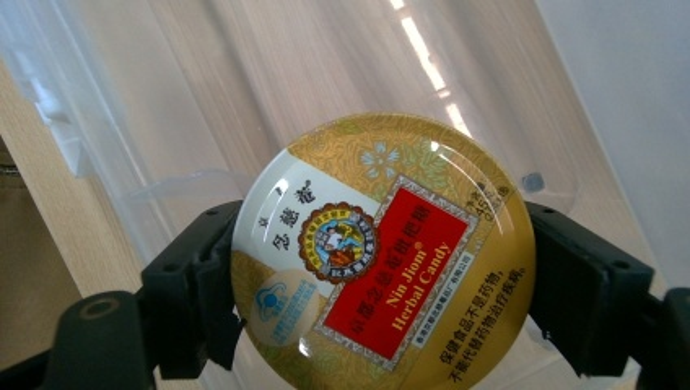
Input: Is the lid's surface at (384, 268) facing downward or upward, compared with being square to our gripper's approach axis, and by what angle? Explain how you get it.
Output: Normal (right, down, forward): x=-0.01, y=0.07, z=-1.00
Fingers: x=-0.01, y=-0.31, z=0.95
Result: 14 deg upward
